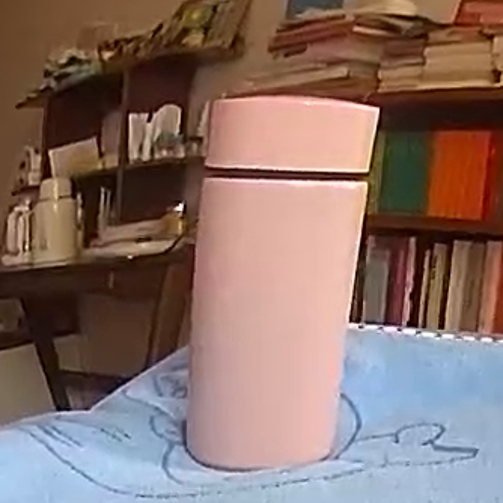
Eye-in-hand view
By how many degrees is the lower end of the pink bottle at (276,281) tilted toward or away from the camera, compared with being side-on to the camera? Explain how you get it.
Ends: lower (242,470); upper (320,98)
Axis, upper to lower (right, down, forward): [-0.14, 0.98, 0.13]
Result: 10° away from the camera
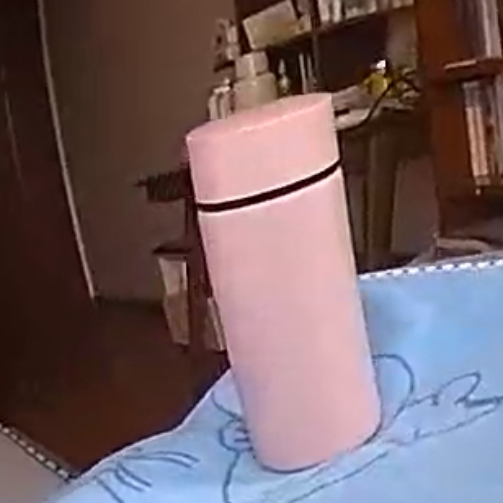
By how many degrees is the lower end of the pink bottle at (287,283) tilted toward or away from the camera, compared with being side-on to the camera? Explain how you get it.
Ends: lower (321,462); upper (265,104)
Axis, upper to lower (right, down, forward): [0.22, 0.94, 0.26]
Result: 18° away from the camera
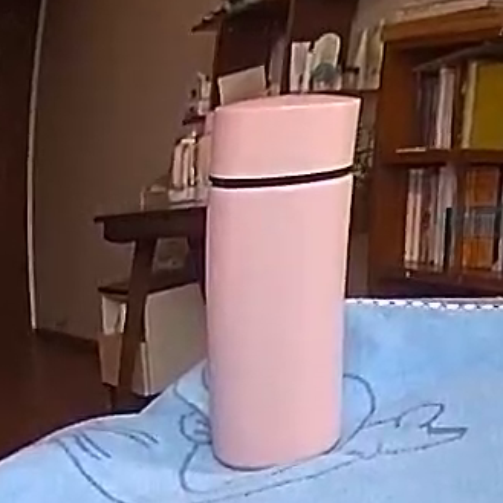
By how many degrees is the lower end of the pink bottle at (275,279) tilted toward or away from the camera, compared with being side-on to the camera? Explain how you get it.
Ends: lower (277,465); upper (289,95)
Axis, upper to lower (right, down, forward): [0.03, 0.98, 0.20]
Result: 14° away from the camera
